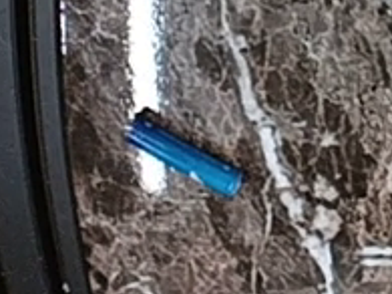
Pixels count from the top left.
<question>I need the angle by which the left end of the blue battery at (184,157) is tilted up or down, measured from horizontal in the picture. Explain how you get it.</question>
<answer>Ends: left (129,125); right (240,187)
Result: up by 29 deg</answer>
